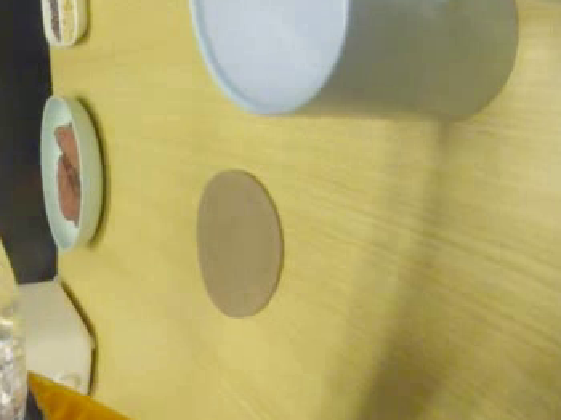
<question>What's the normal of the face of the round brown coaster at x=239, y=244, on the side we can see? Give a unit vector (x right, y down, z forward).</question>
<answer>[-0.79, 0.09, -0.61]</answer>
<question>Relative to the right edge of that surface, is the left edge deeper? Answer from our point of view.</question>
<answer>Yes.</answer>
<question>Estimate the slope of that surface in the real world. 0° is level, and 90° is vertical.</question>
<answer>0°.</answer>
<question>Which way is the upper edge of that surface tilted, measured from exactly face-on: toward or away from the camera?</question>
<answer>Toward the camera.</answer>
